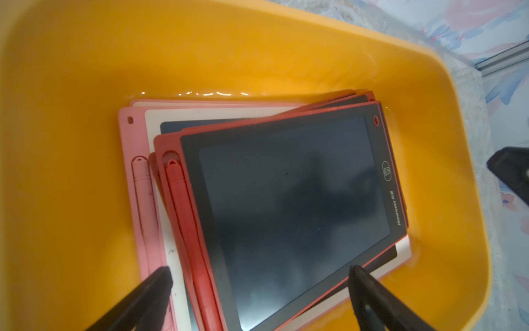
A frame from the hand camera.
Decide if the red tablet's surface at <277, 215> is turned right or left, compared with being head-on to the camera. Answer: Right.
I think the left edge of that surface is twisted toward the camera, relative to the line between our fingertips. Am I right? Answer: Yes.
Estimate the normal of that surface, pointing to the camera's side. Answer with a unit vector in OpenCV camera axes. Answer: (0.42, -0.12, -0.90)
